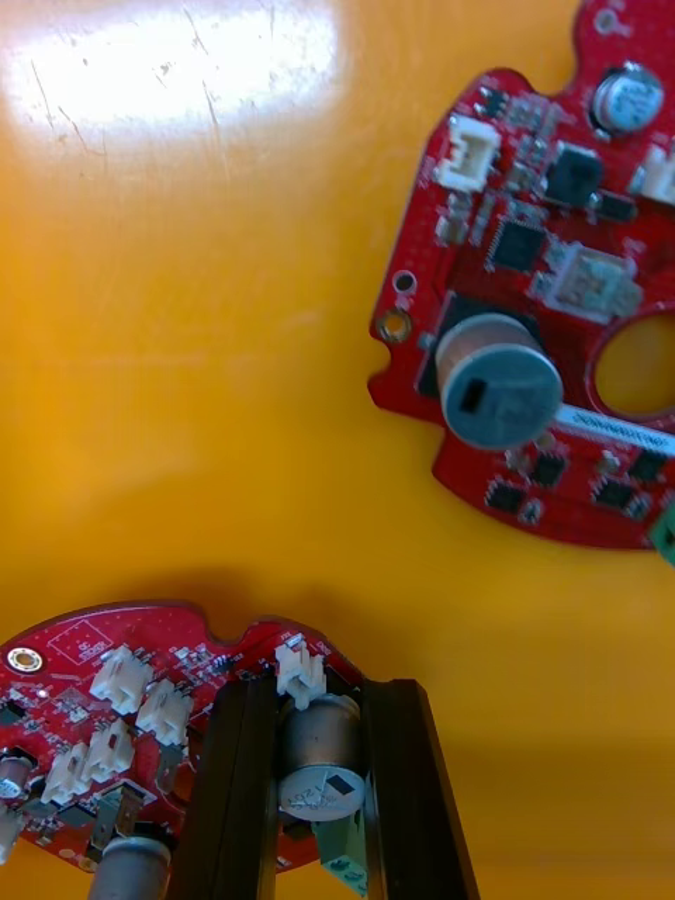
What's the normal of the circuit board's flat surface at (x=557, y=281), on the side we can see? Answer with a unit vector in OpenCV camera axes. [-0.11, 0.51, -0.85]
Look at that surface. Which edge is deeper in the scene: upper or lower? Lower.
